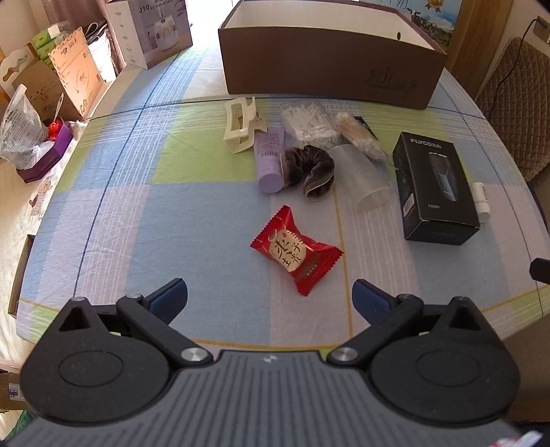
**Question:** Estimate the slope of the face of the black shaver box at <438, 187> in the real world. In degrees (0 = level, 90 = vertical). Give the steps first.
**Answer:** Normal (right, down, forward): x=-0.04, y=-0.49, z=-0.87
Up: x=-0.01, y=-0.48, z=-0.88
Result: 2 degrees

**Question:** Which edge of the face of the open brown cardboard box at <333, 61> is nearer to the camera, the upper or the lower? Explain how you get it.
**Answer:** Normal (right, down, forward): x=-0.04, y=0.90, z=-0.43
Result: upper

